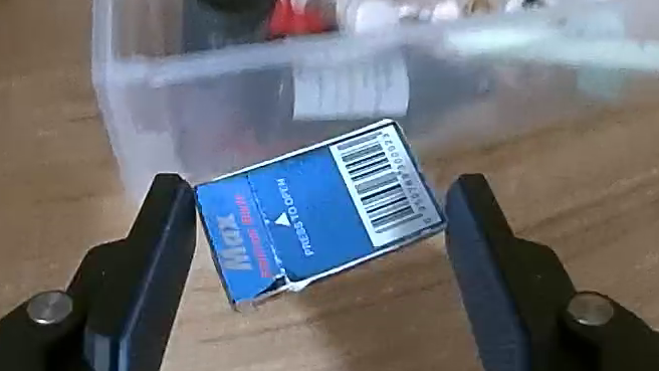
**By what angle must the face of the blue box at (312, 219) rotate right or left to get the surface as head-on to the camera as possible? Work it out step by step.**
Normal (right, down, forward): (0.05, -0.40, -0.92)
Result: turn it left by 2°

